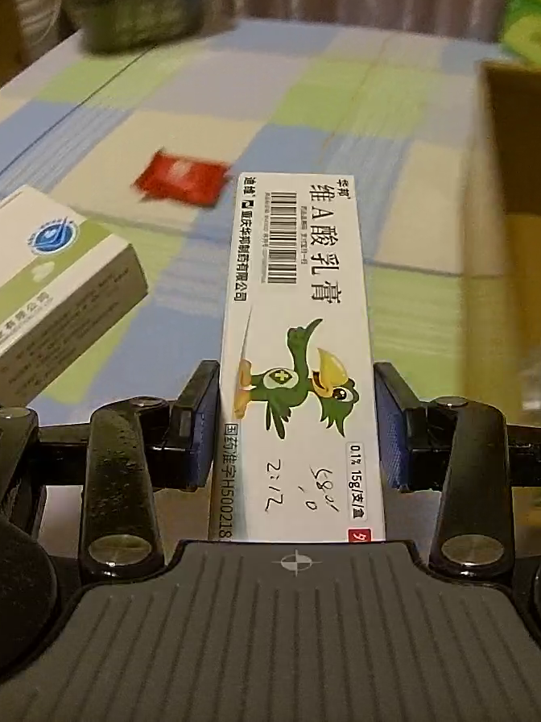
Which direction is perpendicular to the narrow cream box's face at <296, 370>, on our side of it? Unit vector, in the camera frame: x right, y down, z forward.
[-0.01, -0.54, -0.84]
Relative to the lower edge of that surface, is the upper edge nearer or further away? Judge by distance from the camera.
further away
